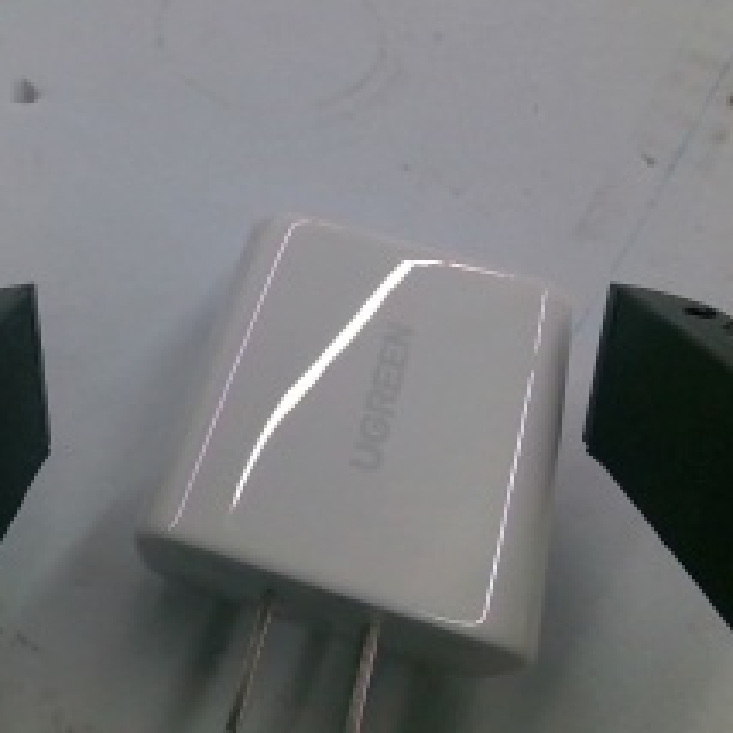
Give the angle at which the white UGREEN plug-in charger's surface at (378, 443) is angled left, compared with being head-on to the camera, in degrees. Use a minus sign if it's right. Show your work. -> Normal (right, down, forward): (0.18, -0.45, -0.88)
Result: -12
